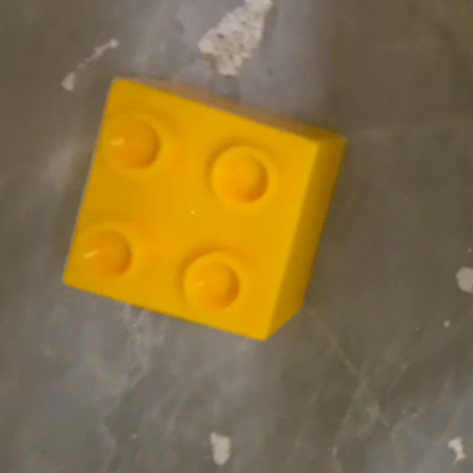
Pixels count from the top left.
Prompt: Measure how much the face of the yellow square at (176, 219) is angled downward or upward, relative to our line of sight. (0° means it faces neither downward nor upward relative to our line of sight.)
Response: 10° downward

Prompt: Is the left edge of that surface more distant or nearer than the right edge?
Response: more distant

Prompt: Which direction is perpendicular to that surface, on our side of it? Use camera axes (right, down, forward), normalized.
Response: x=-0.34, y=0.17, z=-0.92

